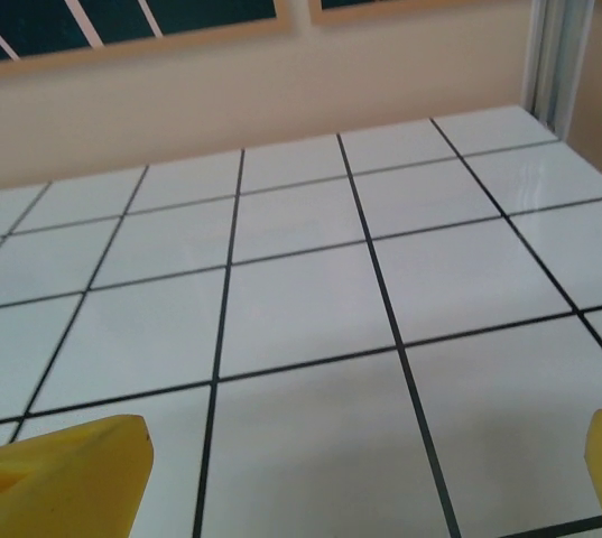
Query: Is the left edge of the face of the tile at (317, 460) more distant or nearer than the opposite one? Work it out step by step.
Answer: Normal (right, down, forward): [-0.19, -0.77, -0.61]
Result: more distant
